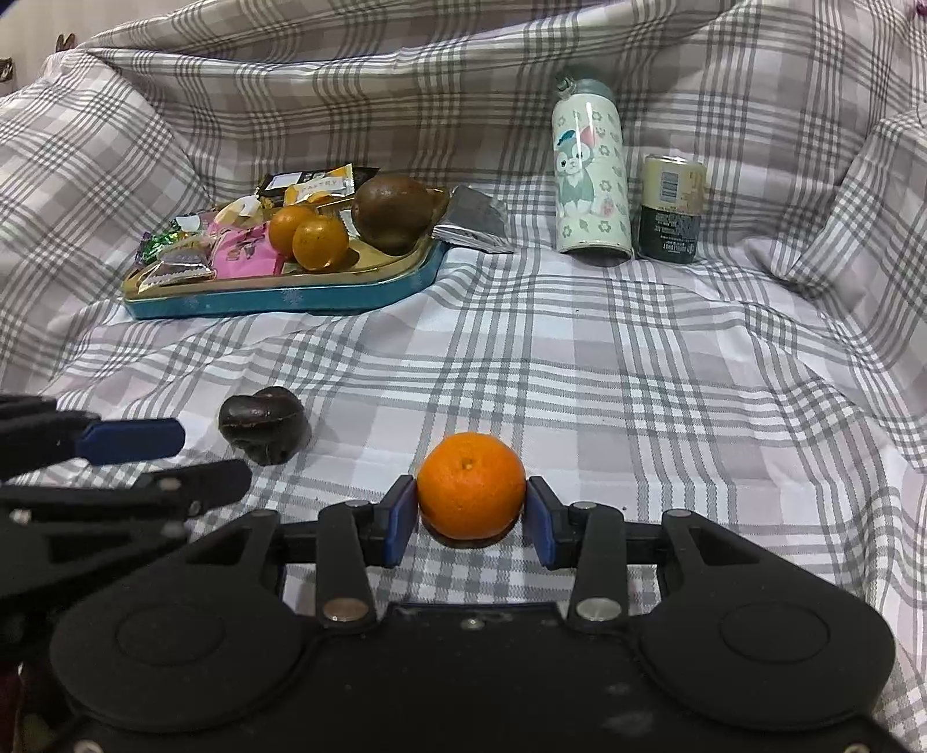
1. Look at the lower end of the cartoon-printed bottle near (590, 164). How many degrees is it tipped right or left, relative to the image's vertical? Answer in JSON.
{"direction": "right", "degrees": 5}
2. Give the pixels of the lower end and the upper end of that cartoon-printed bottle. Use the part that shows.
(596, 263) and (578, 66)
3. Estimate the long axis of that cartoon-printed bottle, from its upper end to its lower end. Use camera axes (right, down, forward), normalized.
x=-0.01, y=1.00, z=-0.01
